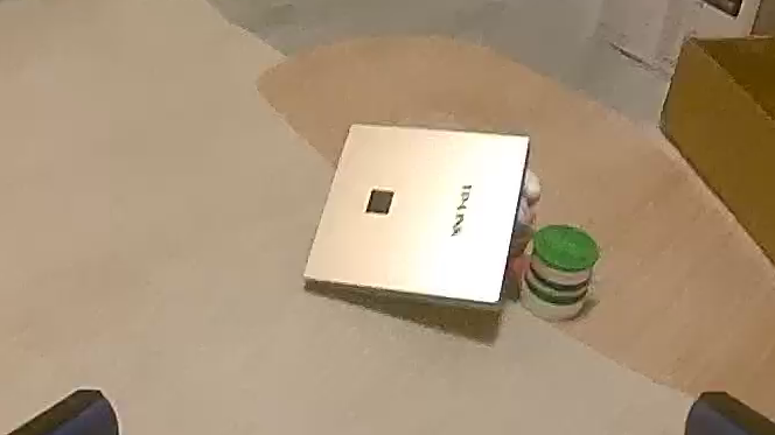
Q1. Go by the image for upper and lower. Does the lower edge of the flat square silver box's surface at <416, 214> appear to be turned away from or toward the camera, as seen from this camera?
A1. Toward.

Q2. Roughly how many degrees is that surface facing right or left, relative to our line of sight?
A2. 13 degrees left.

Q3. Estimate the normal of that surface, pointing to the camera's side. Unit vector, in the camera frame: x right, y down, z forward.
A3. (-0.22, -0.54, -0.81)

